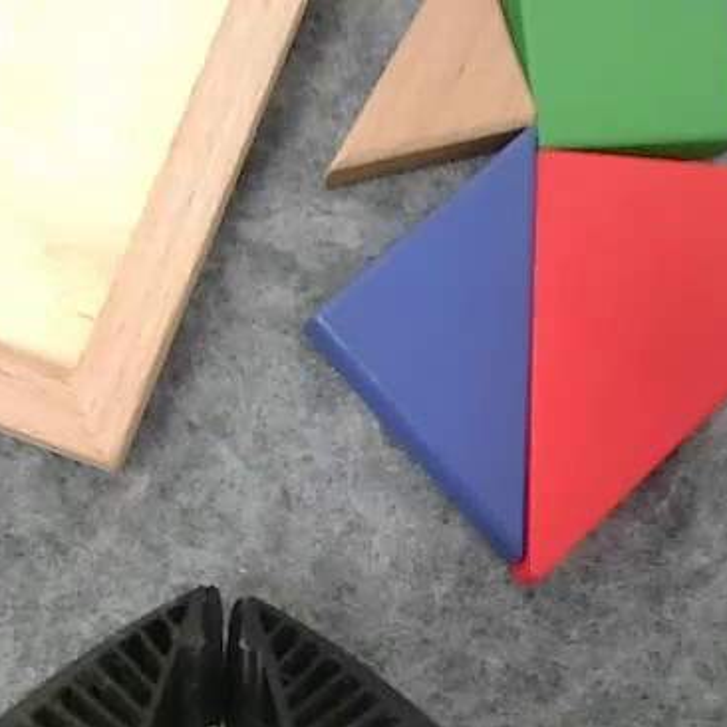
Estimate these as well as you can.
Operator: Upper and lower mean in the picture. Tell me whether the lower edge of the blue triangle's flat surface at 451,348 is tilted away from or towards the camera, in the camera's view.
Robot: towards
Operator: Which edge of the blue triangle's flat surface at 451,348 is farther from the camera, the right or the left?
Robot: right
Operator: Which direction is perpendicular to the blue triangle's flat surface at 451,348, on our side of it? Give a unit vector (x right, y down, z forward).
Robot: [0.25, -0.21, -0.94]
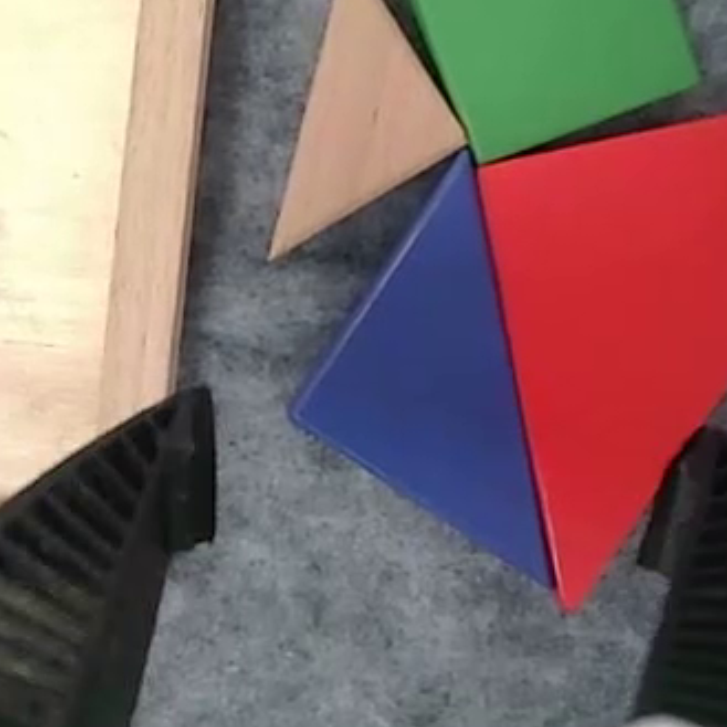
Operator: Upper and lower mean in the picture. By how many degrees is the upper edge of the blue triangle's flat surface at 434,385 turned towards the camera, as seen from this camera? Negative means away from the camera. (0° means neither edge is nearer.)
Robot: 7
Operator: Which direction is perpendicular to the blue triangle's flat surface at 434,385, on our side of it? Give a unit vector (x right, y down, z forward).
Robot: [0.09, 0.10, -0.99]
